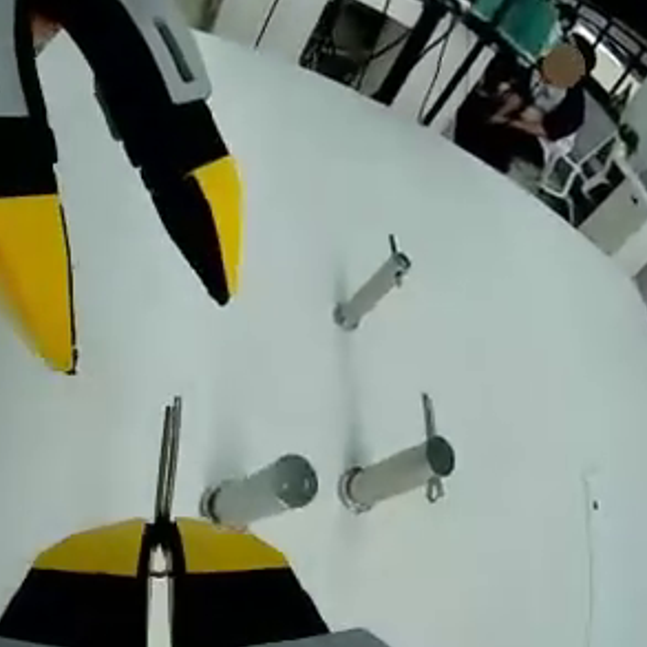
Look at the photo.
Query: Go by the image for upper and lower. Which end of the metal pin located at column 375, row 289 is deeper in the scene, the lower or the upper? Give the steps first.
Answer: Ends: lower column 339, row 324; upper column 409, row 253
Axis, upper to lower (right, down, forward): (-0.52, 0.51, 0.69)
Result: lower
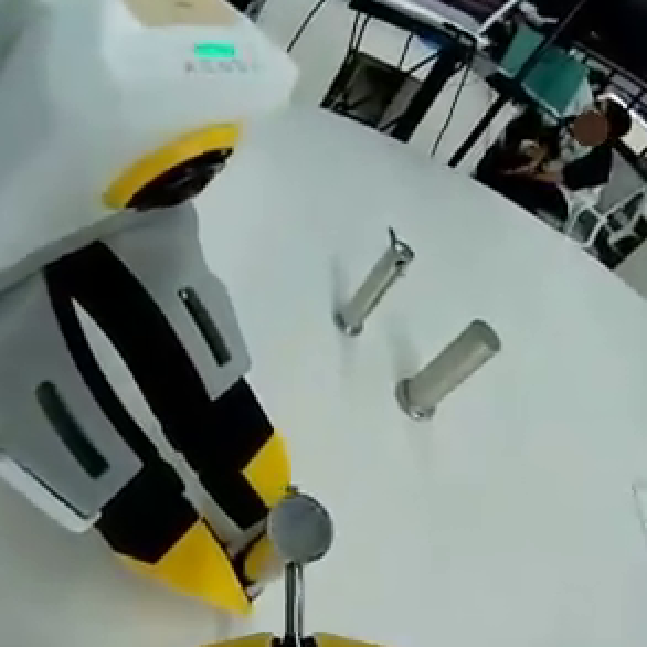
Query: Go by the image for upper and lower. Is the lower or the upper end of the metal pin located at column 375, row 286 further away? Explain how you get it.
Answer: Ends: upper column 408, row 242; lower column 341, row 329
Axis, lower to upper (right, down, forward): (0.44, -0.62, -0.65)
Result: lower
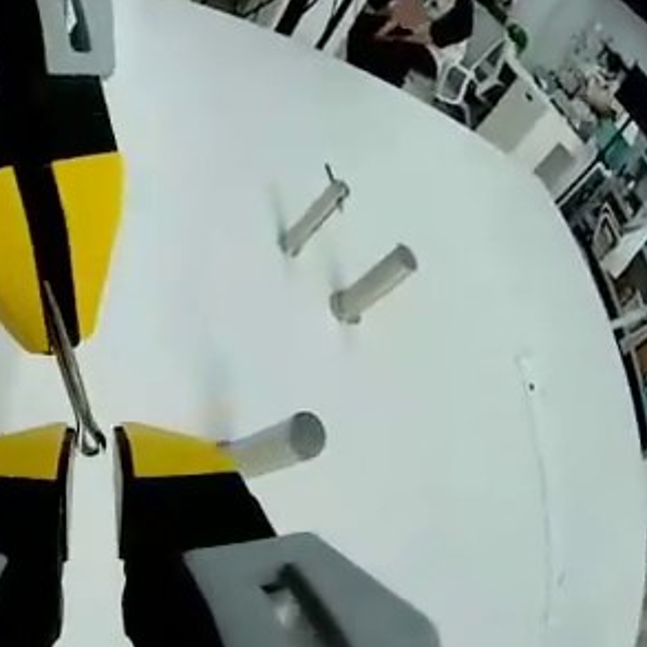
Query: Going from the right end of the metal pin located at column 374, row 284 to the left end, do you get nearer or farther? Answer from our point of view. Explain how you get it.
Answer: Ends: left column 335, row 316; right column 412, row 252
Axis, right to left (right, down, forward): (-0.62, 0.44, 0.65)
Result: farther
